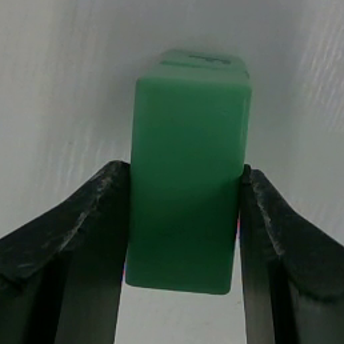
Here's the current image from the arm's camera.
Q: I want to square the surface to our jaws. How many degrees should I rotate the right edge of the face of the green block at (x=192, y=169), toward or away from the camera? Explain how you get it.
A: Normal (right, down, forward): [-0.08, 0.25, -0.97]
Line between the fingertips: [1.00, 0.01, -0.07]
Result: 0°
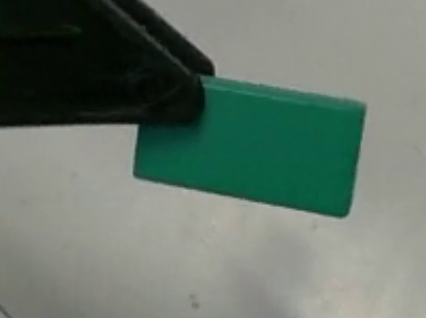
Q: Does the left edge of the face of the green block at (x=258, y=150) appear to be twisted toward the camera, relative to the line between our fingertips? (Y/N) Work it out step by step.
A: Normal (right, down, forward): [-0.25, 0.18, -0.95]
Line between the fingertips: [1.00, 0.00, -0.02]
Result: N
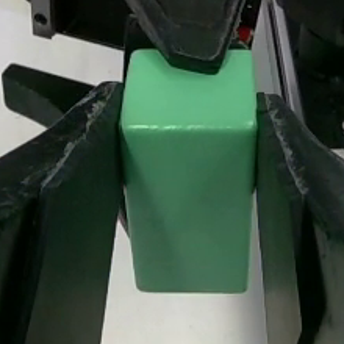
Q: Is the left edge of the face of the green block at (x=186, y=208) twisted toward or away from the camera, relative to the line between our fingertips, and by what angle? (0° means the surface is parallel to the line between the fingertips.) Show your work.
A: Normal (right, down, forward): [-0.04, 0.71, -0.70]
Line between the fingertips: [1.00, 0.02, -0.07]
Result: toward the camera by 1°
